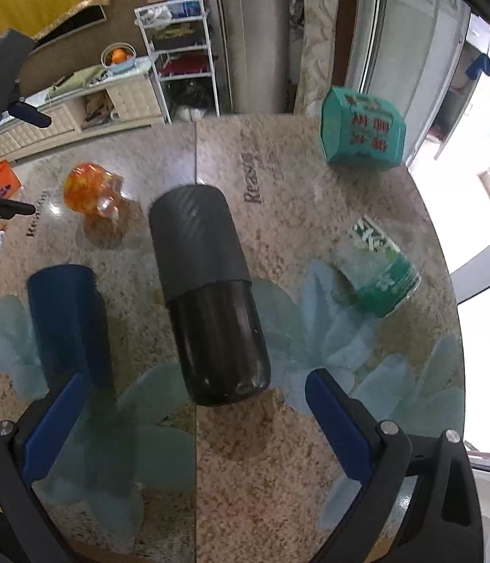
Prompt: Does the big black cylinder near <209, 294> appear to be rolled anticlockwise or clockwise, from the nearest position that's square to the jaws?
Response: Anticlockwise

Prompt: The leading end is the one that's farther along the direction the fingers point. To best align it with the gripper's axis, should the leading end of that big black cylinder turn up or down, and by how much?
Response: Turn it 62° down

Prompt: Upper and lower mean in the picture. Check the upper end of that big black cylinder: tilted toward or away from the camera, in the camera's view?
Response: Away

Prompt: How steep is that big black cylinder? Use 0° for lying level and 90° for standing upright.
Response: 7°

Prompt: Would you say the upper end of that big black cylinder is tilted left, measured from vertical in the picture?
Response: Yes

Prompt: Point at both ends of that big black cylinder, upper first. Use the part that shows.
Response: <180, 186> and <236, 401>

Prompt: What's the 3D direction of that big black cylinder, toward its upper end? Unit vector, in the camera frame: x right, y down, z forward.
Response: (-0.28, -0.93, 0.22)

